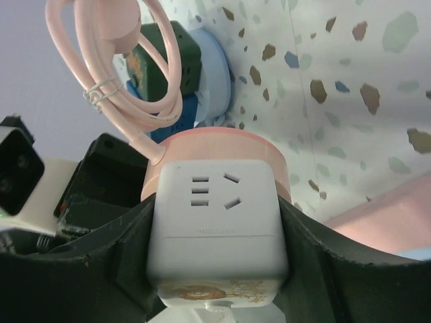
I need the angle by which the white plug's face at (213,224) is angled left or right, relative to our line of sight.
Left by 2°.
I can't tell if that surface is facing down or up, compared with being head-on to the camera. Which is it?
Up.
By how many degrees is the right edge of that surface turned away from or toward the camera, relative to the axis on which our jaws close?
0°.
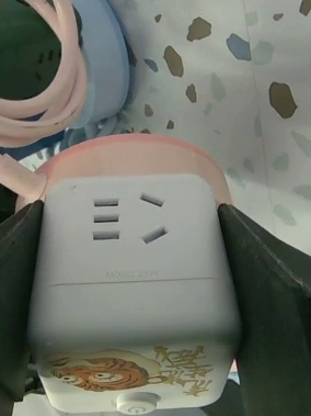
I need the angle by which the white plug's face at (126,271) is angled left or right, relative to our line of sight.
Left by 4°.
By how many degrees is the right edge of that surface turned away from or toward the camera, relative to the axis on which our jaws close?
Toward by 2°.
